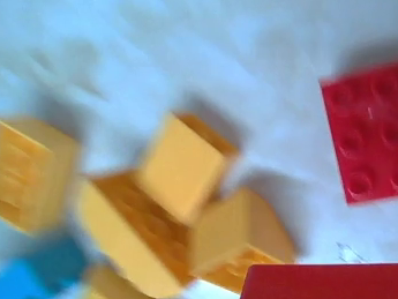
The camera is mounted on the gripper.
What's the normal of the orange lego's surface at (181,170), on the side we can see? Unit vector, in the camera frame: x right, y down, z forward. x=-0.51, y=0.13, z=-0.85
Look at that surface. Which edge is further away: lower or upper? lower
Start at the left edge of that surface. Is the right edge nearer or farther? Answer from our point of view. nearer
